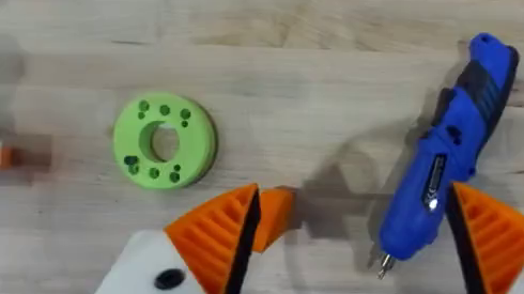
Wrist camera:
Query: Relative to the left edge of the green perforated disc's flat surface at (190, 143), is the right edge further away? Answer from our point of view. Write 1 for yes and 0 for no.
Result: 0
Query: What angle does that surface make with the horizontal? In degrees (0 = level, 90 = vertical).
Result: 1 degree.
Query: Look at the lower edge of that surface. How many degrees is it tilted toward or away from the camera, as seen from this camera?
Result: 3 degrees toward.
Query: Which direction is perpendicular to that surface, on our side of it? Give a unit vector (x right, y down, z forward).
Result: [-0.24, -0.04, -0.97]
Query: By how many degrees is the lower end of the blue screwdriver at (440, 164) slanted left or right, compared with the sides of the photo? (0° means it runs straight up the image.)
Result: 28 degrees left.
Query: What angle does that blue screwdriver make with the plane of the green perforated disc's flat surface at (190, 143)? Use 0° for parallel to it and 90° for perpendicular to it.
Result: 3 degrees.
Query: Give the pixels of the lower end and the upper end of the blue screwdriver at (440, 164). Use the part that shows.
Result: (379, 278) and (506, 41)
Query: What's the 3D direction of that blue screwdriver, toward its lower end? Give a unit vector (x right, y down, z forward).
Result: [-0.47, 0.88, 0.03]
